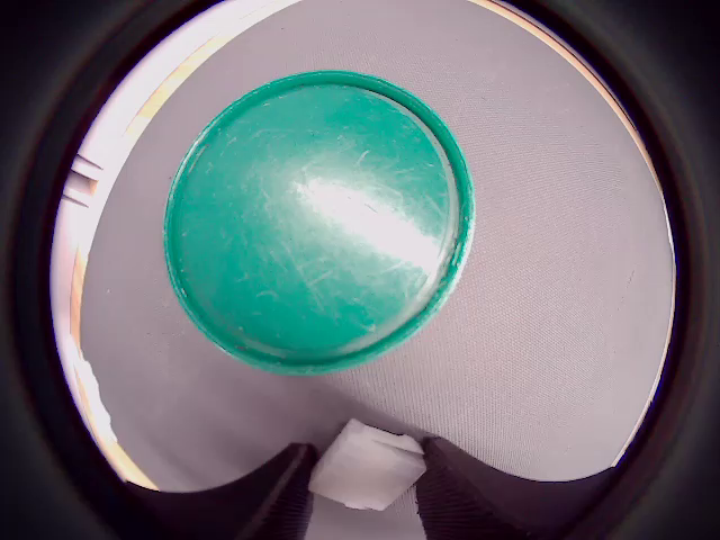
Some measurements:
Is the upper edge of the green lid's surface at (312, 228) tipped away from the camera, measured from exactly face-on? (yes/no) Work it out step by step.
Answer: Normal (right, down, forward): x=0.00, y=-0.09, z=-1.00
Result: Yes.
